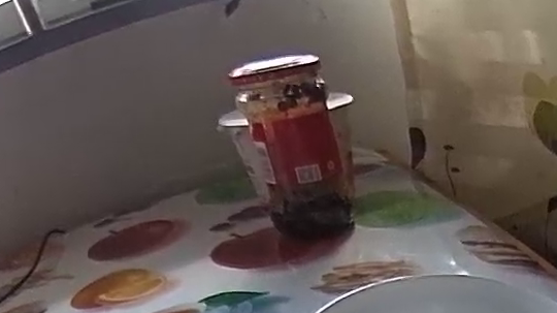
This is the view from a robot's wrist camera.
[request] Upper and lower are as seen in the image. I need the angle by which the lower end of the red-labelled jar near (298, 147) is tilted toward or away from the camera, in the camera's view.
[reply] away from the camera by 13 deg
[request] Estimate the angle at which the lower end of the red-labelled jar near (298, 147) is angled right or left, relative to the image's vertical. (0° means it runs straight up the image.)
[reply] right by 13 deg
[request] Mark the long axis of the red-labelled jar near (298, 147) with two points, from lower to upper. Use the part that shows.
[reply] (318, 239) and (275, 56)
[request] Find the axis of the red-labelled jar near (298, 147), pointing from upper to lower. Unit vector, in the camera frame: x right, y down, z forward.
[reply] (0.20, 0.95, 0.23)
